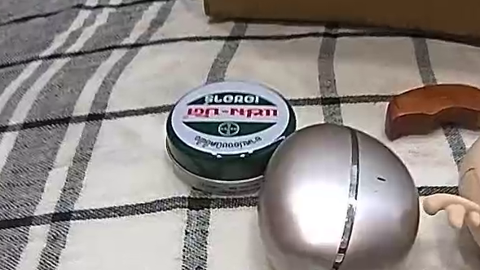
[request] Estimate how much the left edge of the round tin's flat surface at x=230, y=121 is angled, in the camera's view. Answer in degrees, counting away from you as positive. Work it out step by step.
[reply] Normal (right, down, forward): (-0.03, -0.75, -0.66)
Result: 4
